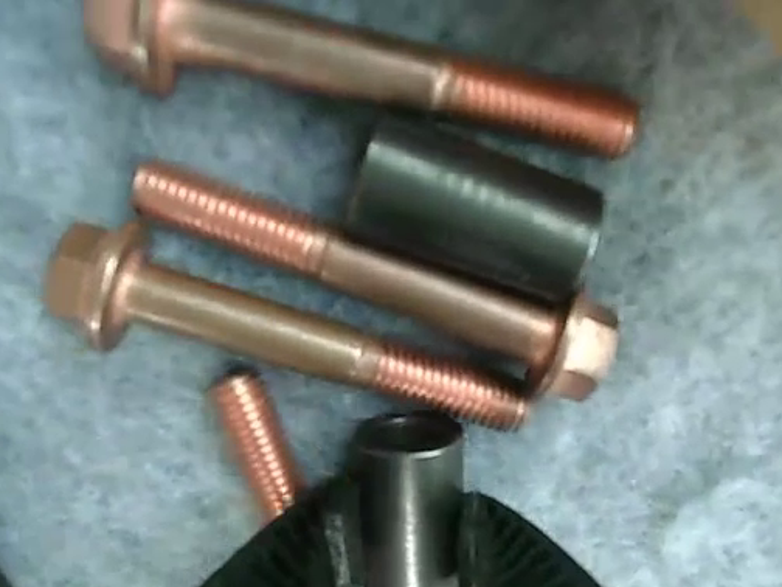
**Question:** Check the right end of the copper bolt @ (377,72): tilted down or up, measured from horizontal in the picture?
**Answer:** Down

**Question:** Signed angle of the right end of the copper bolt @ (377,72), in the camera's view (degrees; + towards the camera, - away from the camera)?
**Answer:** 0

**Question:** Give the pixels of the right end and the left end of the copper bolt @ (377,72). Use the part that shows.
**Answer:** (639,119) and (84,19)

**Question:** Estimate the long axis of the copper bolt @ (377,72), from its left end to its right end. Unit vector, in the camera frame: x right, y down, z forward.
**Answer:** x=0.99, y=0.13, z=0.05

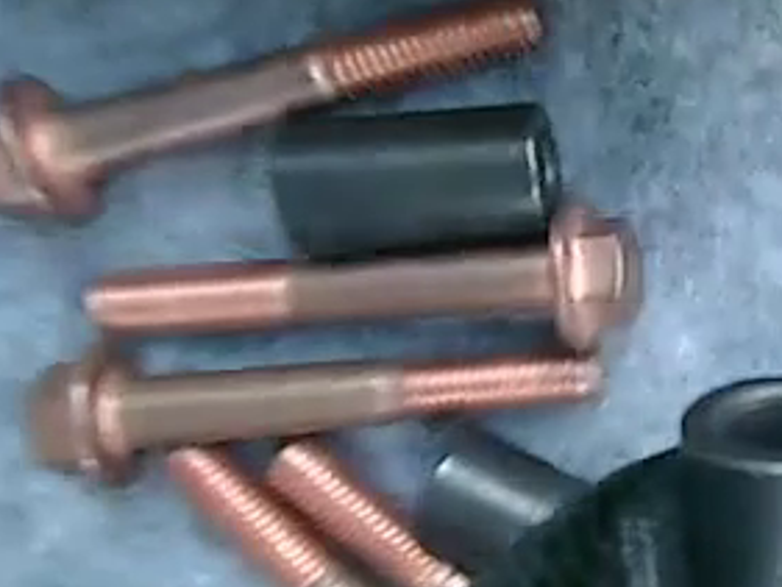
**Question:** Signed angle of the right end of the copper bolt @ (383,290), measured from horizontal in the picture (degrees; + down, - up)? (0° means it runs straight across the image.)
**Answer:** -3

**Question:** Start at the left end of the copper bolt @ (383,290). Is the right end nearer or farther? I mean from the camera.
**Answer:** Nearer

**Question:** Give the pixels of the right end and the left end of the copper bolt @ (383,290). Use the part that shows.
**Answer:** (640,276) and (85,306)

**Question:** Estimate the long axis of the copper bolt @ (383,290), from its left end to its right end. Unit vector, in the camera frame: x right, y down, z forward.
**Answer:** x=0.92, y=-0.05, z=-0.38

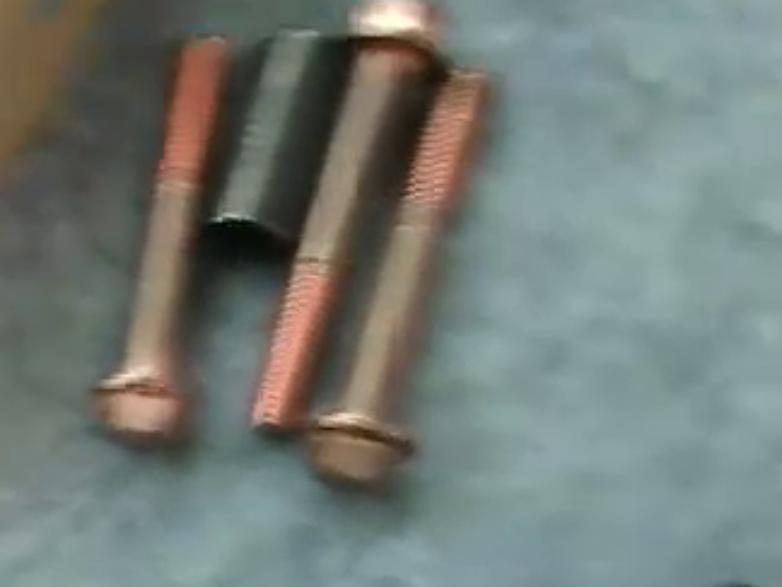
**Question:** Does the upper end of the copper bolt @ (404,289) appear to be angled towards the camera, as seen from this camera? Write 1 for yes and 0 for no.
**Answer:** 0

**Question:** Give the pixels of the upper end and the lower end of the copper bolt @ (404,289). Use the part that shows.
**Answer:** (466,71) and (348,485)

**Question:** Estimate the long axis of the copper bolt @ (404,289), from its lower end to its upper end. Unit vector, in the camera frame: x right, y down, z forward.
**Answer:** x=0.22, y=-0.90, z=0.38

